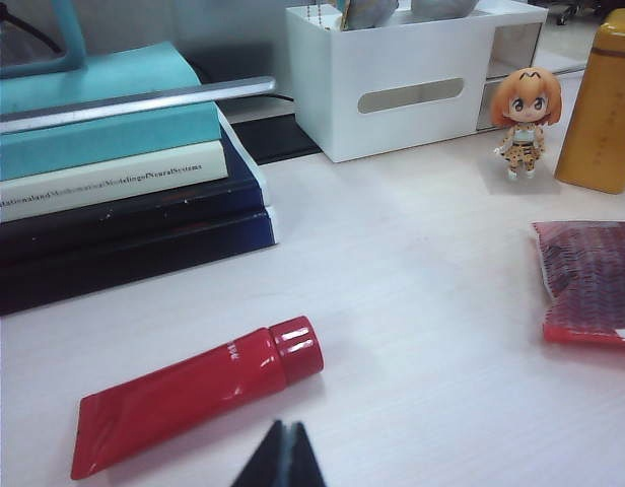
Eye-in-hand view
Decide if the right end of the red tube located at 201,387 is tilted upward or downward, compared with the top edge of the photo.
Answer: Up.
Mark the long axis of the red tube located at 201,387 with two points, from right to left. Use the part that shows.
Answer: 316,339 and 61,446
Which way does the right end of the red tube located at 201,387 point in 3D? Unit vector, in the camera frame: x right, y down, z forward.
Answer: (0.92, -0.32, 0.24)
